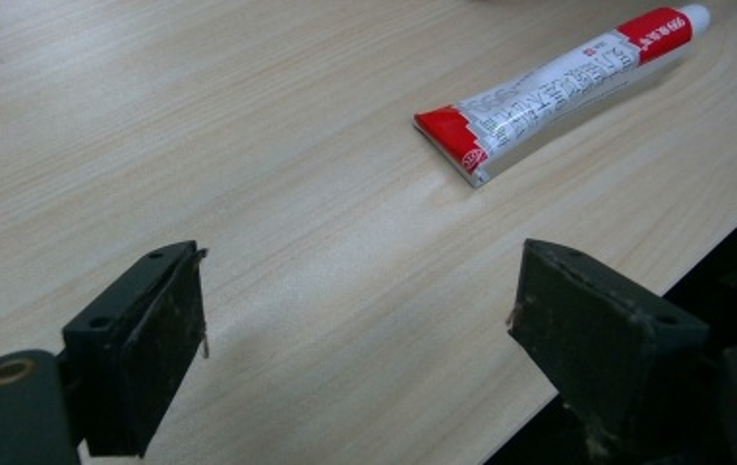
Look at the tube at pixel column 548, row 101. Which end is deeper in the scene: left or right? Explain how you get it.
Ends: left column 434, row 164; right column 709, row 12
Axis, right to left (right, down, forward): [-0.84, 0.48, -0.27]
Result: right

